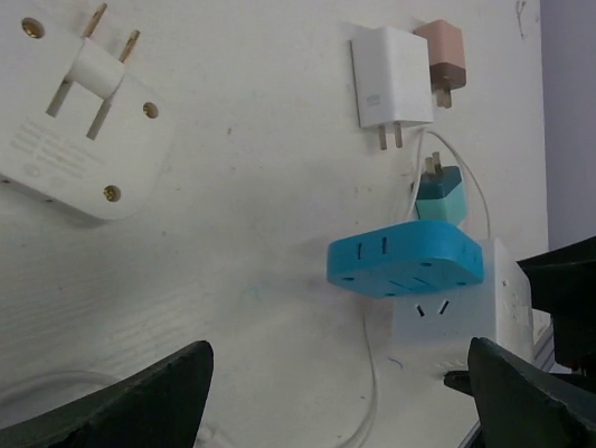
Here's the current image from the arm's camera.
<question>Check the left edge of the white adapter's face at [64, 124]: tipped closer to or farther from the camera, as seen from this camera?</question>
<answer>Closer to the camera</answer>
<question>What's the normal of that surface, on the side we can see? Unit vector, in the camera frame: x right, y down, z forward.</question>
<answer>[0.71, -0.04, -0.70]</answer>
